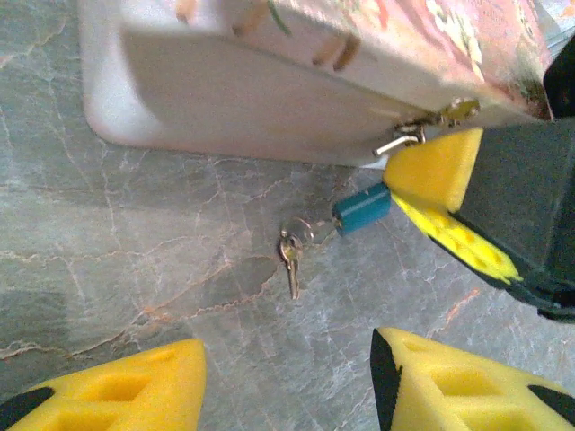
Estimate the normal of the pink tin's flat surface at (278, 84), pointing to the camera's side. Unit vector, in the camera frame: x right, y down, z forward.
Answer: (0.14, 0.98, -0.17)
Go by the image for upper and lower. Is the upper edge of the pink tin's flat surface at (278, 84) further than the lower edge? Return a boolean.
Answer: False
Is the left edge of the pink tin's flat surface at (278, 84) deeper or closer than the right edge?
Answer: Closer.
